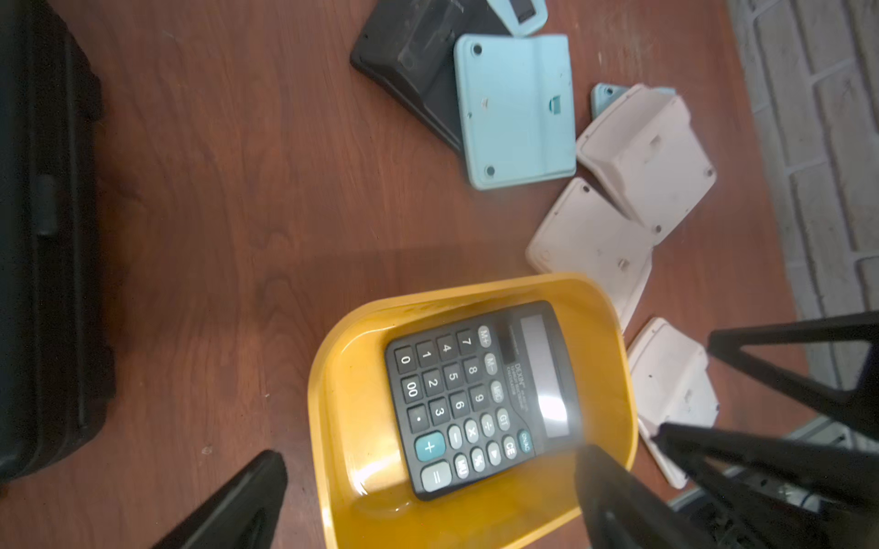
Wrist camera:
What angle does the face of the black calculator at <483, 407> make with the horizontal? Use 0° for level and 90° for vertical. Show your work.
Normal (right, down, forward): [0.27, -0.12, -0.96]
Up: [0.38, -0.15, -0.91]
Result: 7°

